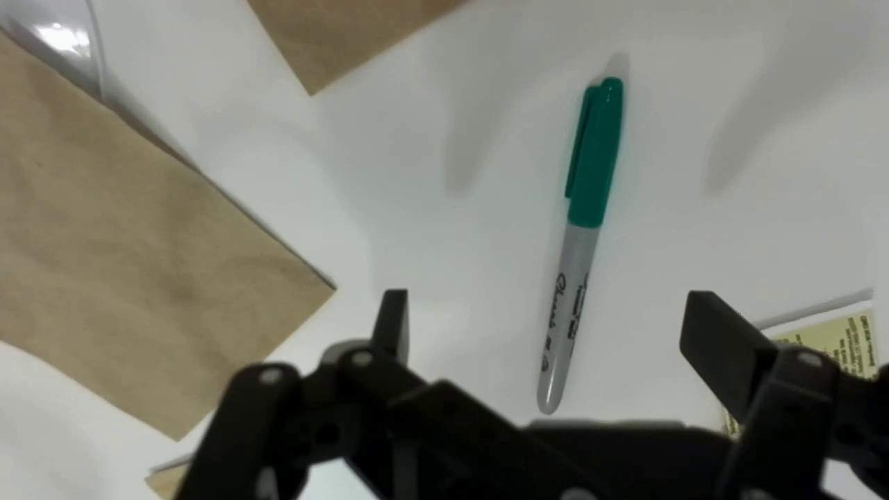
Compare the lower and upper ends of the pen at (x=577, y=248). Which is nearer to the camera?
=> upper
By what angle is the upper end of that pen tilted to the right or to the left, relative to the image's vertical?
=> right by 11°
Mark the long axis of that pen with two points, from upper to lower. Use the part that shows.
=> (x=609, y=77) and (x=546, y=413)
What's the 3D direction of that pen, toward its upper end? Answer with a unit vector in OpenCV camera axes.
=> [0.06, -0.91, -0.40]
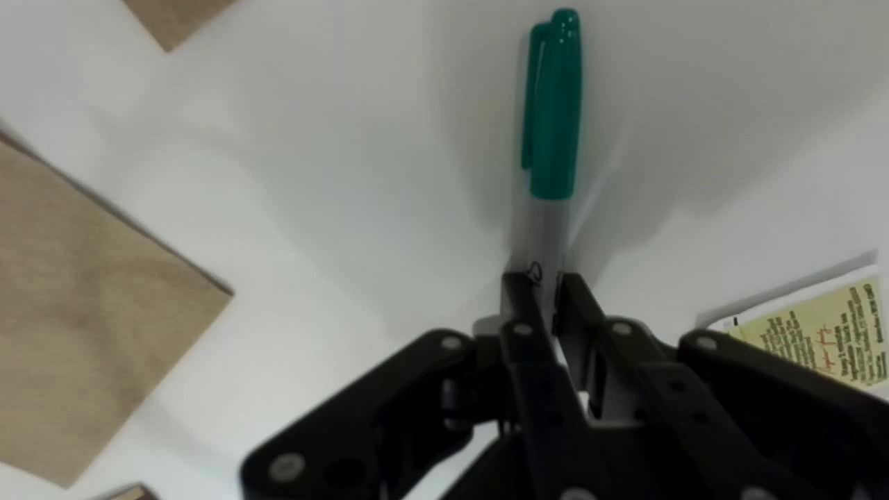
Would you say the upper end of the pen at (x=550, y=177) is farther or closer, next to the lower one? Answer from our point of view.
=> closer
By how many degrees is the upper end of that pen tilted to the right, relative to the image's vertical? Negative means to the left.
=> 2
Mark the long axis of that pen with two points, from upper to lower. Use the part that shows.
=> (x=556, y=9) and (x=544, y=331)
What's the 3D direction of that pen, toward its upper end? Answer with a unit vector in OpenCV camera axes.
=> [-0.05, -0.92, -0.40]
